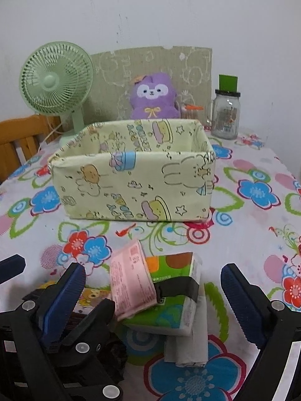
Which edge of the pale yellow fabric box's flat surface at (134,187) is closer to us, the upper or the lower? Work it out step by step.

Normal (right, down, forward): [-0.07, 0.63, -0.77]
Result: upper

